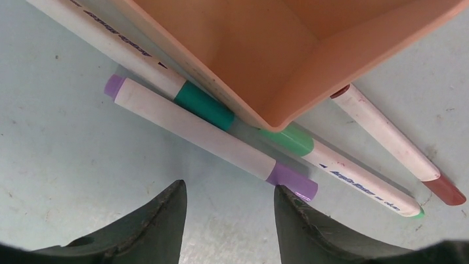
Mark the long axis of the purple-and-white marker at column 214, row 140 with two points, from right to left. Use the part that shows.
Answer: column 315, row 194 and column 107, row 83
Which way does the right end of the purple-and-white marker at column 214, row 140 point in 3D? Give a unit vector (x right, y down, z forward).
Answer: x=0.85, y=0.47, z=0.24
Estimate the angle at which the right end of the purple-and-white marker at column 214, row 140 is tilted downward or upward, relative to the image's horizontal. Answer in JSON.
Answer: {"direction": "down", "degrees": 28}
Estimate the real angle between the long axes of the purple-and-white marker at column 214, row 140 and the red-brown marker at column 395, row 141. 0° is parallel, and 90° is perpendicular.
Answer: 8°
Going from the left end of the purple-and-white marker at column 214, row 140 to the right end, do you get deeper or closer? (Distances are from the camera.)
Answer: deeper
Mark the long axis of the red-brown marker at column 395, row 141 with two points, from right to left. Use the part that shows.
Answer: column 461, row 204 and column 339, row 88
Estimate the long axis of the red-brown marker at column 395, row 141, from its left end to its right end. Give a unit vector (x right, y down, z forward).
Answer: x=0.77, y=0.59, z=0.22
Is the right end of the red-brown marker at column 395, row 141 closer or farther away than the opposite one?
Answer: farther away
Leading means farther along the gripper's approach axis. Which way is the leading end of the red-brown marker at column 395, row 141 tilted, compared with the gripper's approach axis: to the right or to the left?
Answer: left
